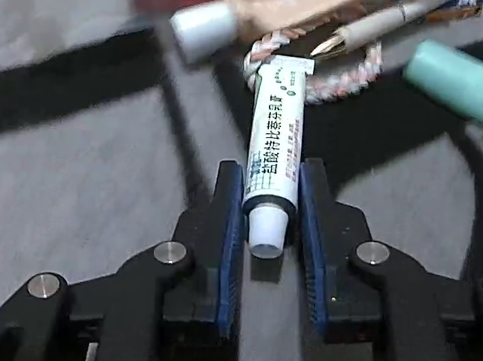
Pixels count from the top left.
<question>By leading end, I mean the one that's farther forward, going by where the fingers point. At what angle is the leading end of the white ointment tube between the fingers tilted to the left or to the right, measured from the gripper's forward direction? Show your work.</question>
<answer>Ends: upper x=286, y=56; lower x=265, y=260
Axis, lower to upper (right, down, forward): [0.13, -0.82, 0.56]
Fingers: [0.06, -0.51, 0.86]
Result: right by 5 degrees</answer>
